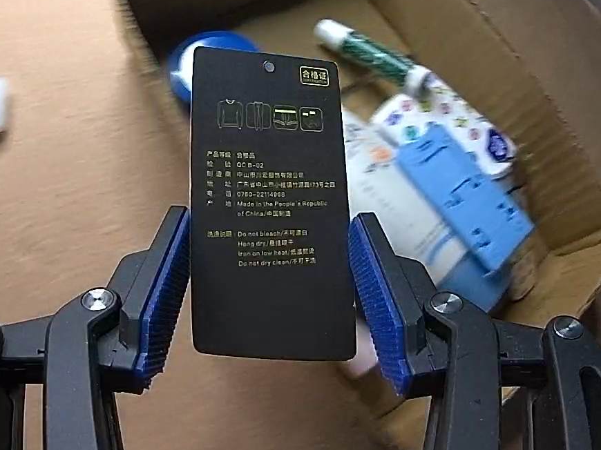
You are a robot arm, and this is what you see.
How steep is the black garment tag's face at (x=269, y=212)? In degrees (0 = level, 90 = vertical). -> 8°
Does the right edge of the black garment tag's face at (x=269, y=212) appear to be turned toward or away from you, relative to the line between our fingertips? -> away
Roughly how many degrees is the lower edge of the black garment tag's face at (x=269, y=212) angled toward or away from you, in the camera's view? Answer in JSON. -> {"direction": "toward", "degrees": 5}
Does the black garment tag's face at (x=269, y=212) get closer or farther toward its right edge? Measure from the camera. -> farther
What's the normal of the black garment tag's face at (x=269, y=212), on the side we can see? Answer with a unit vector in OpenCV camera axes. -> (0.27, -0.05, -0.96)
